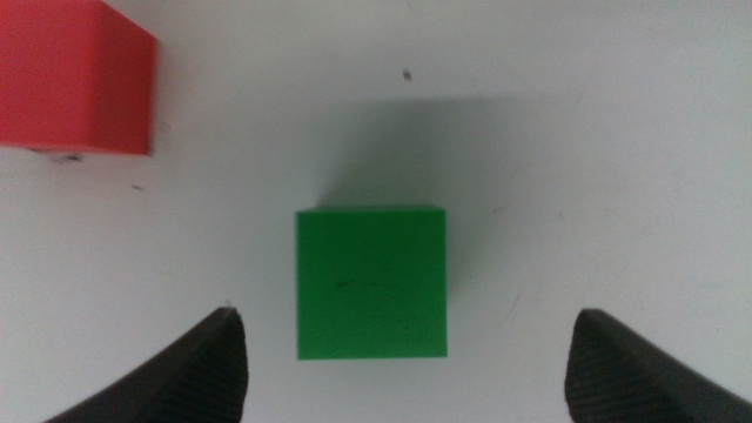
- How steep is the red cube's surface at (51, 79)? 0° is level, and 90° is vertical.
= 10 degrees.
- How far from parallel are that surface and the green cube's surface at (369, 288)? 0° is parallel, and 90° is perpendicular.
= 10 degrees.
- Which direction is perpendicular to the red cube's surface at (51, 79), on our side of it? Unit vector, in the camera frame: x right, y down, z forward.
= x=0.17, y=0.12, z=-0.98
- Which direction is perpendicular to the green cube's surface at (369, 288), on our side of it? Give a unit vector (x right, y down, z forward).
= x=0.01, y=0.05, z=-1.00
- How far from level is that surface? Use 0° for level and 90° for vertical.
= 1 degree.
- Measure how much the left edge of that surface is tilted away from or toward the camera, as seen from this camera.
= 0 degrees.
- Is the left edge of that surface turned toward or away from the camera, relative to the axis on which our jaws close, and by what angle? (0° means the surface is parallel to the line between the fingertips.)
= 1 degree toward the camera.
